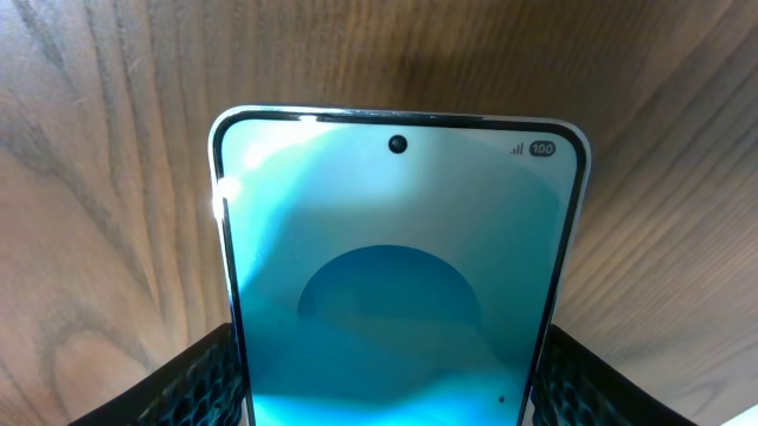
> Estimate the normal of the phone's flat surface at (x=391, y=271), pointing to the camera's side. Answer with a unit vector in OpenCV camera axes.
[-0.04, 0.36, -0.93]
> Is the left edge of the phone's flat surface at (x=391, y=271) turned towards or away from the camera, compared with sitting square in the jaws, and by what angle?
away by 2 degrees
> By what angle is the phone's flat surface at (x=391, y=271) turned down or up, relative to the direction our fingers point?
up by 5 degrees
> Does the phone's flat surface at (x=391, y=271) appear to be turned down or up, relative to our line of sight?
down
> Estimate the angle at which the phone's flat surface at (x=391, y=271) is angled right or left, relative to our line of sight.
left by 1 degree
